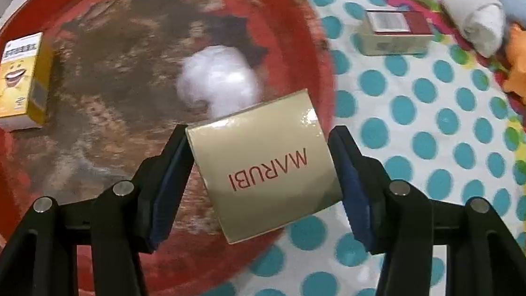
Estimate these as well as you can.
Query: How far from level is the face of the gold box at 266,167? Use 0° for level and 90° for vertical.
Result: 18°.
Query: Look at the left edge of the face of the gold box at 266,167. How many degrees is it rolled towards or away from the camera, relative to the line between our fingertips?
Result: Towards by 7°.
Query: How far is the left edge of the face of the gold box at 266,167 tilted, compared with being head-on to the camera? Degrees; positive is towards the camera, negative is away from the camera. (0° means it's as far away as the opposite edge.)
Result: 9
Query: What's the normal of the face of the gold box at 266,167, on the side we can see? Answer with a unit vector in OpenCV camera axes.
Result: x=0.14, y=0.01, z=-0.99
